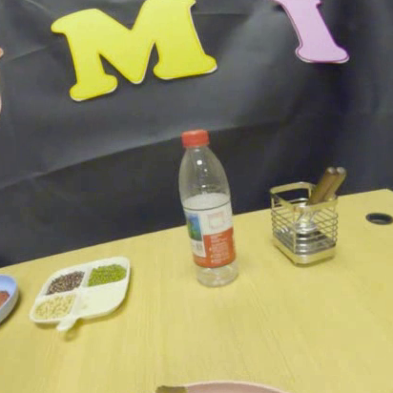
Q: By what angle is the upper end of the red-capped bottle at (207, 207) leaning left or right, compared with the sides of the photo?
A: left by 10 deg
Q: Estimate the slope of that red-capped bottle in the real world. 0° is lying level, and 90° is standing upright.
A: 81 deg
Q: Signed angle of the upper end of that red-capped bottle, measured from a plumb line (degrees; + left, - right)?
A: -1
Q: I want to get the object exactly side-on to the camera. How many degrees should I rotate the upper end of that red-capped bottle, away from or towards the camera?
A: turn it away from the camera by 12 deg
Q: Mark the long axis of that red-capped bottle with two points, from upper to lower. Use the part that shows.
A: (193, 130) and (219, 285)
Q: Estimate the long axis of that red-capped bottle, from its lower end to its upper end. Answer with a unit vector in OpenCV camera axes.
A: x=-0.15, y=-0.98, z=-0.14
